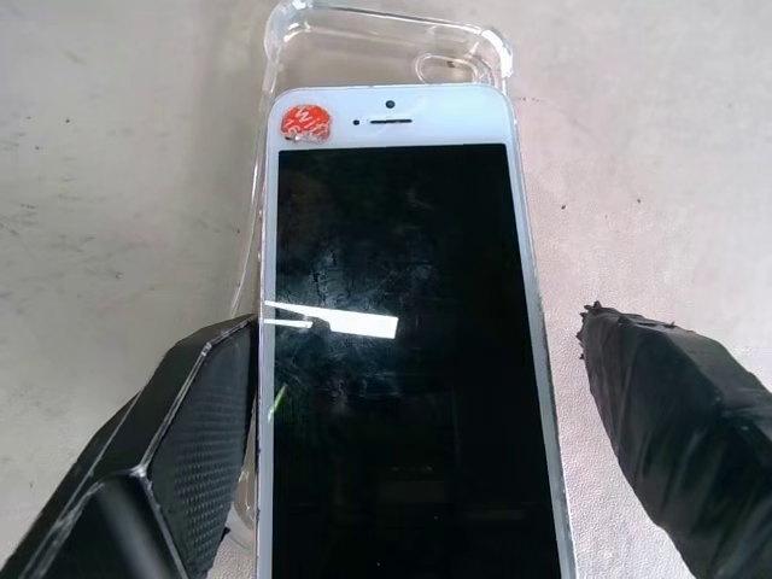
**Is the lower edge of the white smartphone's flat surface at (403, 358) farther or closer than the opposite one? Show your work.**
Normal (right, down, forward): [0.07, -0.31, -0.95]
Result: Closer.

